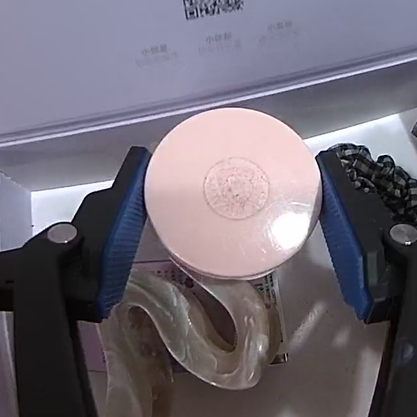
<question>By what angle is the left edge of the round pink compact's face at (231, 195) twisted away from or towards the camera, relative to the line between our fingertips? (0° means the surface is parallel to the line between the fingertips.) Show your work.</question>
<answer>Normal (right, down, forward): (0.00, -0.19, -0.98)
Line between the fingertips: (1.00, 0.01, -0.04)
Result: 2° towards</answer>
